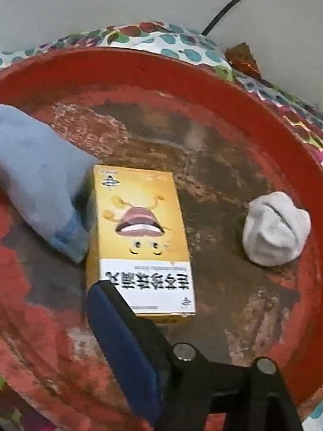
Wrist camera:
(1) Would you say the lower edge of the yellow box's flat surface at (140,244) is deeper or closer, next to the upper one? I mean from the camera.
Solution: closer
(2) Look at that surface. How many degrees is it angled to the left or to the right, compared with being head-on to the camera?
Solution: to the right by 23 degrees
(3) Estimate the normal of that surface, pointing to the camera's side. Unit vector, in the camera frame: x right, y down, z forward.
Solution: x=0.39, y=-0.52, z=-0.76
